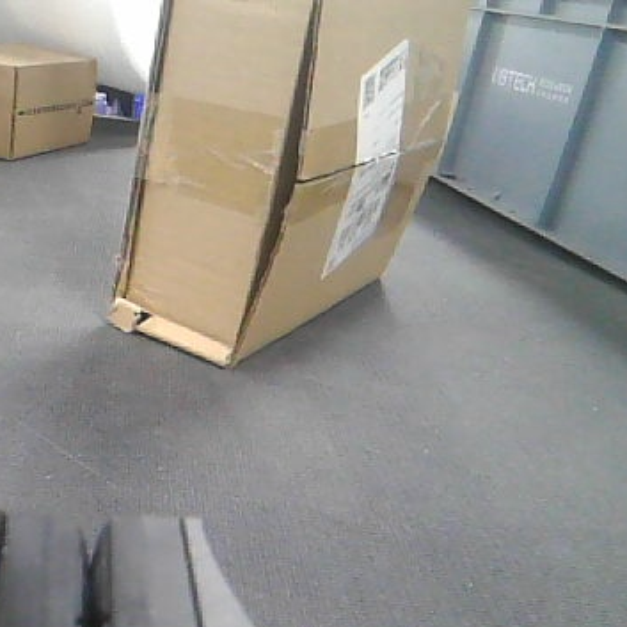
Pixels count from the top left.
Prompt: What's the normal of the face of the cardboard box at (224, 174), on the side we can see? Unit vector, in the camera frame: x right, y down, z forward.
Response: x=-0.47, y=0.28, z=-0.84

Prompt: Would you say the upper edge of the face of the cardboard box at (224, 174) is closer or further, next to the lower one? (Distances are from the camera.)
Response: Closer

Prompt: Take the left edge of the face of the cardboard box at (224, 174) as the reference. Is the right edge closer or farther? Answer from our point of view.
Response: Closer

